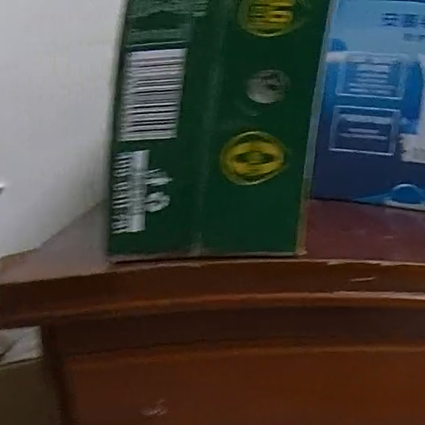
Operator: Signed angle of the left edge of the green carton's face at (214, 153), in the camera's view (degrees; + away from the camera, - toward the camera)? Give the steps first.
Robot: Normal (right, down, forward): x=-0.09, y=0.14, z=-0.99
Result: 5
